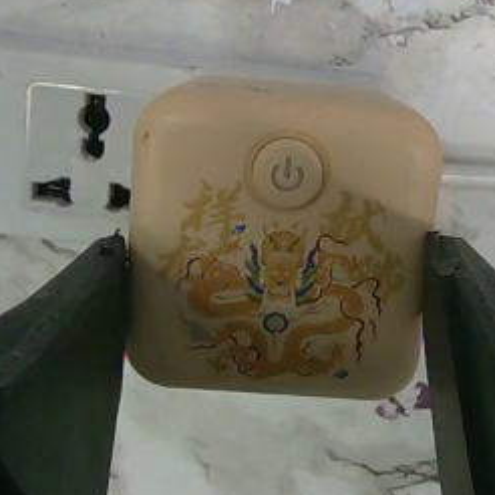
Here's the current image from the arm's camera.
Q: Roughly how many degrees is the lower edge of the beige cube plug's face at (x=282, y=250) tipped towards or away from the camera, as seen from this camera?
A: Away by 14 degrees
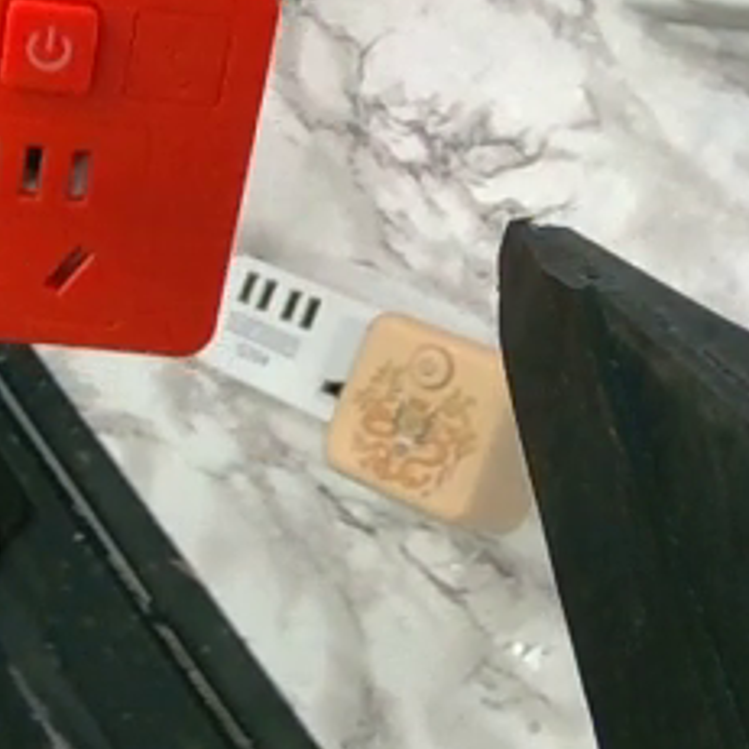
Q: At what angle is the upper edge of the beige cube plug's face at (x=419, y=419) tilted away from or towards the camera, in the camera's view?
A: Away by 7 degrees
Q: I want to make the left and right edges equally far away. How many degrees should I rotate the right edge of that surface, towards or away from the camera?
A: Turn it away from the camera by 21 degrees
